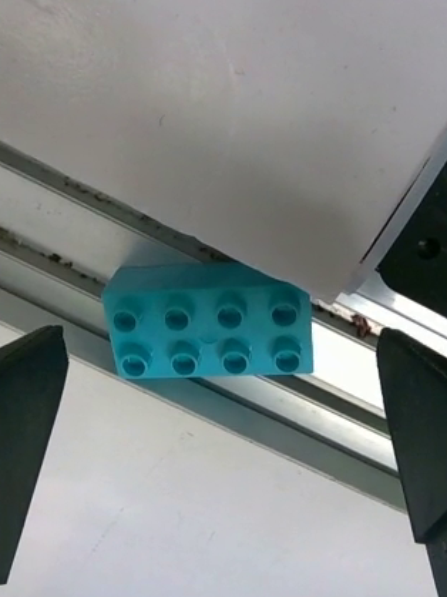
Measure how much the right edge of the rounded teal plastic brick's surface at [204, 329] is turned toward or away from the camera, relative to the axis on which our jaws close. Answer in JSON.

{"direction": "toward", "degrees": 5}

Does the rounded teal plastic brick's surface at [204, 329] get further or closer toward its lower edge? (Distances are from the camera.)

further

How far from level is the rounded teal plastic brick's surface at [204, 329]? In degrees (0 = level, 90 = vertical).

5°

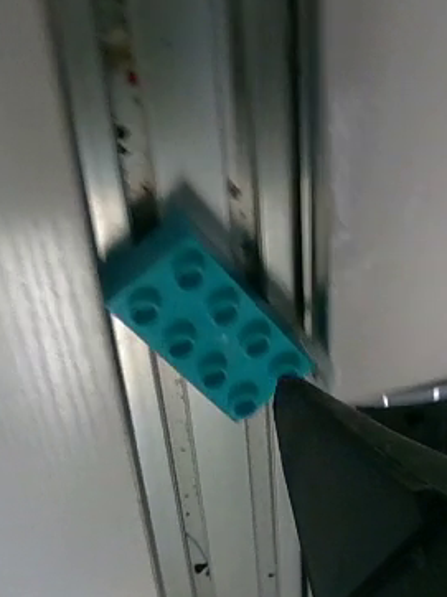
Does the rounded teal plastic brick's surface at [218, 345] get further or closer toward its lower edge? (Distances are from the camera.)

further

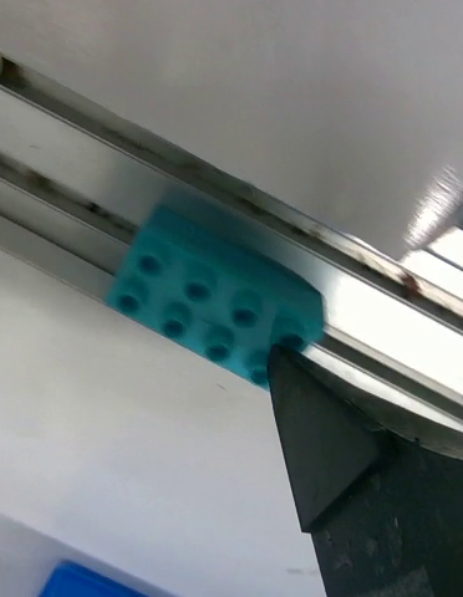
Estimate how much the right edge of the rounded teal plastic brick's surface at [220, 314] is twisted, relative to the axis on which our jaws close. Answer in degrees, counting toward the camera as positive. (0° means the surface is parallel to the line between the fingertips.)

14

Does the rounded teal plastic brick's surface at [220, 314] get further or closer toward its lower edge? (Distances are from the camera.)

further

